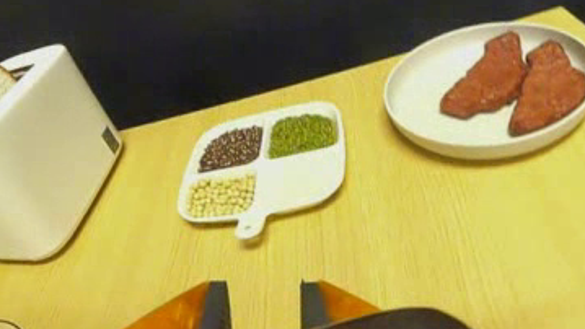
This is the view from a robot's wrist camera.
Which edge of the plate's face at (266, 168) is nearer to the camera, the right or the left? The right edge.
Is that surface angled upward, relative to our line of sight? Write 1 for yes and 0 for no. 1
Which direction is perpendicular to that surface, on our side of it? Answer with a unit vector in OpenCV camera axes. (-0.32, -0.72, -0.61)
